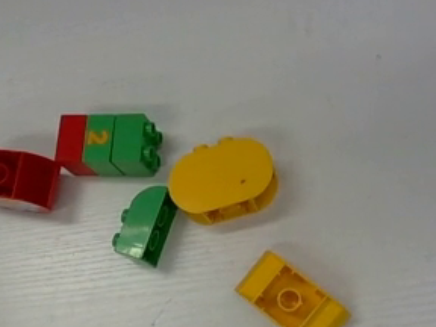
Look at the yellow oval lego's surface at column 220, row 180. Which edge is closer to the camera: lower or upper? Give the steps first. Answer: Normal (right, down, forward): [-0.19, -0.33, -0.93]
Result: The lower edge
